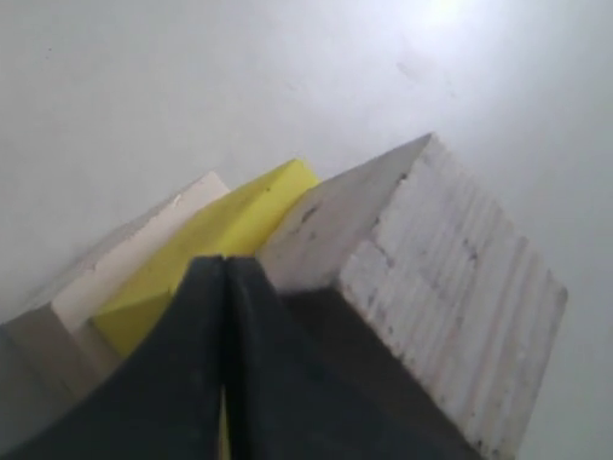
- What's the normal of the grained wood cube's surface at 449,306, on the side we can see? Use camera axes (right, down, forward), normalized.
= [0.58, -0.21, -0.78]
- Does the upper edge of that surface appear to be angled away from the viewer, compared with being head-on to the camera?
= Yes.
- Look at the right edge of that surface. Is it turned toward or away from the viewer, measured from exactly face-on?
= Away.
